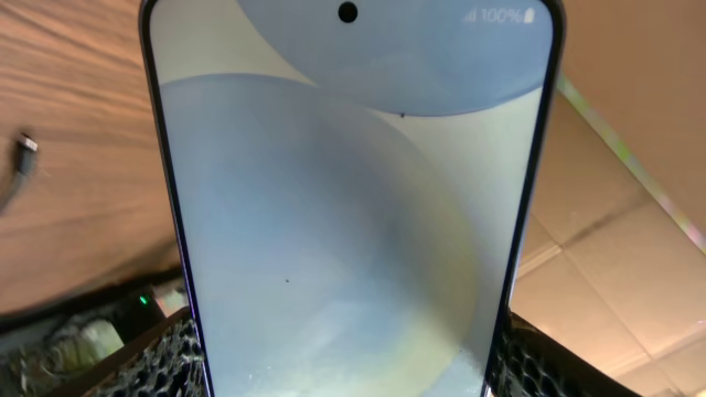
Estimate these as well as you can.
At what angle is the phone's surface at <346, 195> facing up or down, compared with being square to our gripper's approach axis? up by 5 degrees
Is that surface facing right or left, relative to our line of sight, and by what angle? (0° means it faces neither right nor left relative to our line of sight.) left by 4 degrees
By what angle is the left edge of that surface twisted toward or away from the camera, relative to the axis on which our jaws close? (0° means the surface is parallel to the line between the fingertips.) away by 3 degrees
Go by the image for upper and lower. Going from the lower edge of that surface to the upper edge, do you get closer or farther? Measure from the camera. closer
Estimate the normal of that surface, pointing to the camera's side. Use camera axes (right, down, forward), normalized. (-0.05, 0.36, -0.93)
